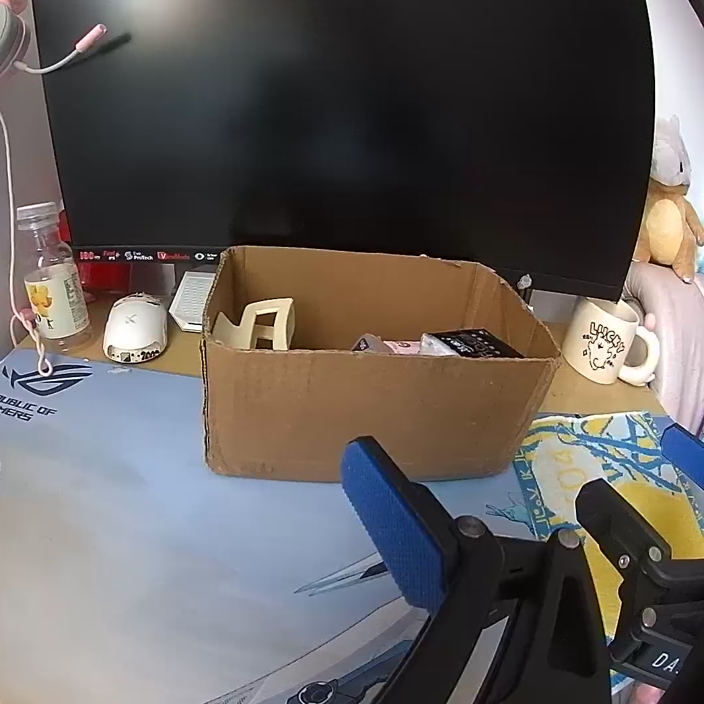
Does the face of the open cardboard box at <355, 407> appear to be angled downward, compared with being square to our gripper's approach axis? Yep.
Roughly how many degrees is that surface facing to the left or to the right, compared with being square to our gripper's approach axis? To the left by 15°.
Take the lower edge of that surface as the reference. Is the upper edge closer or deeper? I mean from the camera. Closer.
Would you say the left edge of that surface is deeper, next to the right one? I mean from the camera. Nope.
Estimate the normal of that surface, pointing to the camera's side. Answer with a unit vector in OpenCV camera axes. [0.12, 0.58, -0.81]
